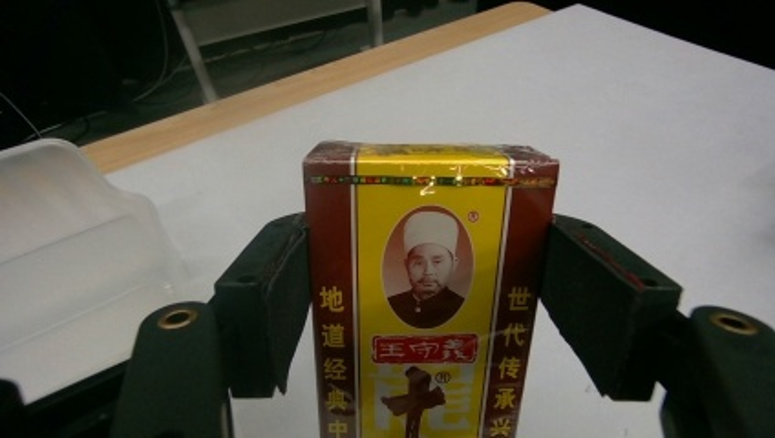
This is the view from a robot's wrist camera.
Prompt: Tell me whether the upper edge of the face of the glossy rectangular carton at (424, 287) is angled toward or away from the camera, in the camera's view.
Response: Toward

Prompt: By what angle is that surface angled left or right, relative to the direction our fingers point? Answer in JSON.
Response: {"direction": "right", "degrees": 1}

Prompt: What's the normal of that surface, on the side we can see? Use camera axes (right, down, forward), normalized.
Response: [0.01, 0.26, -0.97]

